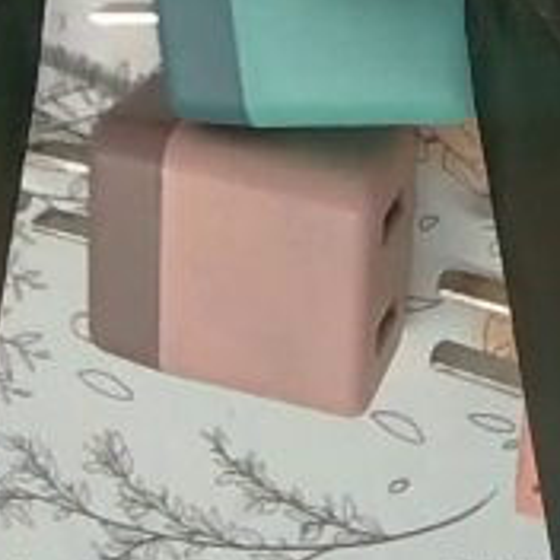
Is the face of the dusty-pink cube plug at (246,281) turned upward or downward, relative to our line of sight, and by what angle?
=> Down by 31 degrees.
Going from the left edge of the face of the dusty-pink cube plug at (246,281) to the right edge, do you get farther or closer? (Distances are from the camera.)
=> Closer.
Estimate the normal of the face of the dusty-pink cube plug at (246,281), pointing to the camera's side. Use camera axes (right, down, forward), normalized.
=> x=-0.33, y=0.48, z=-0.81
